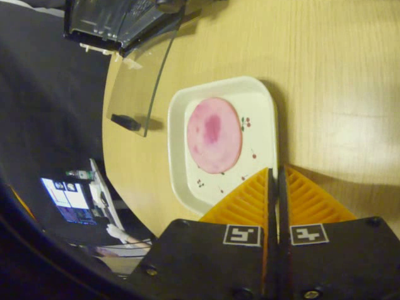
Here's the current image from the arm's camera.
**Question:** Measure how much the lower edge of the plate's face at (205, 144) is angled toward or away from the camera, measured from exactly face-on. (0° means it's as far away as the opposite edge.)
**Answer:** away by 12 degrees

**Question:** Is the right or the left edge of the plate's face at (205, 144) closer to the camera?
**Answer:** right

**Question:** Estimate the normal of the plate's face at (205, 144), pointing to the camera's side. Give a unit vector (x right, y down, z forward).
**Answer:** [-0.76, 0.15, -0.63]

